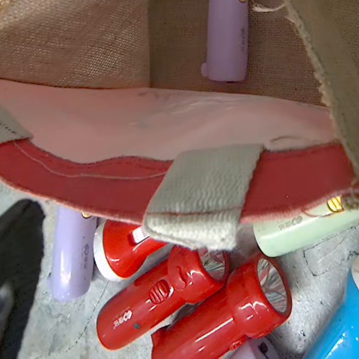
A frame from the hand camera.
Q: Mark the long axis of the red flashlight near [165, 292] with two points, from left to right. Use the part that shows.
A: [98, 335] and [225, 254]
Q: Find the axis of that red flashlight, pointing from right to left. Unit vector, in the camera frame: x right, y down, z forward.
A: (-0.74, 0.44, 0.51)
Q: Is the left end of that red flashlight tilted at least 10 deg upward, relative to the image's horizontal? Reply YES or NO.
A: NO
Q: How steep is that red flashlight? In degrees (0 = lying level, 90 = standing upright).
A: 2 deg
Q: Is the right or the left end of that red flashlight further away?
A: left
